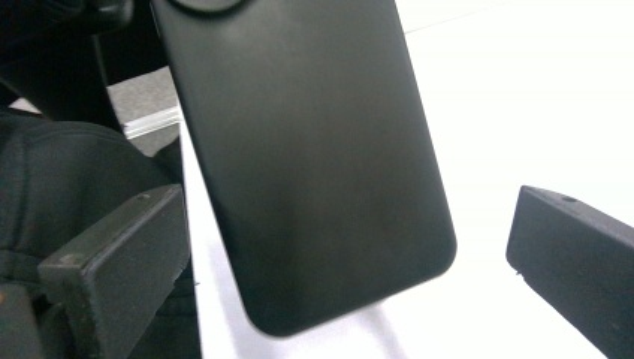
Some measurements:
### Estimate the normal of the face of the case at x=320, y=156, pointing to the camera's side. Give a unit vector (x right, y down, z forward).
[0.16, 0.00, -0.99]

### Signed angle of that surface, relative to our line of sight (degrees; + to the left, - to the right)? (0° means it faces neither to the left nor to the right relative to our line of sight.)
-10

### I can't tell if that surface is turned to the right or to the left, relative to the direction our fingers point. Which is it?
to the right

